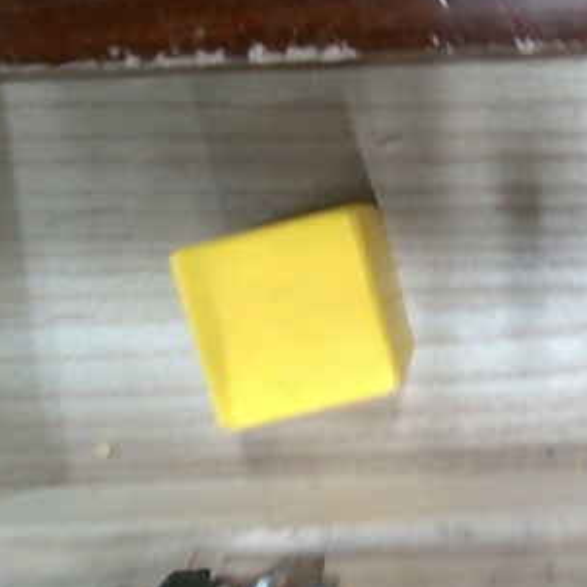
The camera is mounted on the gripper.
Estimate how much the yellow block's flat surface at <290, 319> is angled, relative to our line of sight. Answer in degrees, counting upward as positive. -9
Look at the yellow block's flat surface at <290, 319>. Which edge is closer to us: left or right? Right.
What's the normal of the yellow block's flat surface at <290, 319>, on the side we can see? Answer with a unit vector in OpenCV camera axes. (-0.22, 0.13, -0.97)
